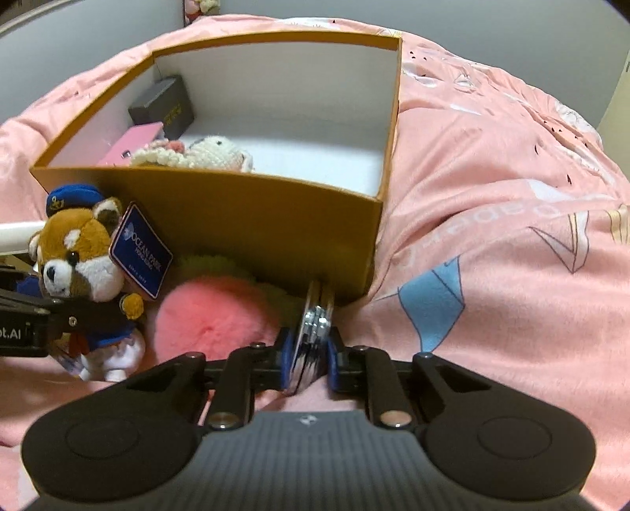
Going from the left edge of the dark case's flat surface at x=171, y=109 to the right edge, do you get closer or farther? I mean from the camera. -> Farther
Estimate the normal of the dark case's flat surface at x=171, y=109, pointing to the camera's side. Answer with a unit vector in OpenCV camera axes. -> (0.97, 0.20, -0.15)
